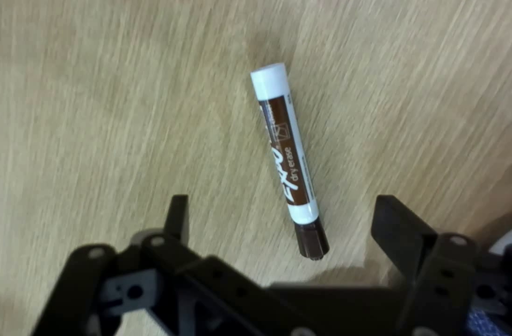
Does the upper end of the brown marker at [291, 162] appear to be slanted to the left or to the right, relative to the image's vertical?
left
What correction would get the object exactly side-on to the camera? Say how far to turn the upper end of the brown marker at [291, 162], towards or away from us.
turn it 22 degrees away from us
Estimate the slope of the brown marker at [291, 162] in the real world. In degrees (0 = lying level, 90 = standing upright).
0 degrees
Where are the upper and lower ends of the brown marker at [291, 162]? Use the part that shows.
[267, 65] and [315, 260]
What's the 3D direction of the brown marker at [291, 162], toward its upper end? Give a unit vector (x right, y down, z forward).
(-0.26, -0.91, -0.34)
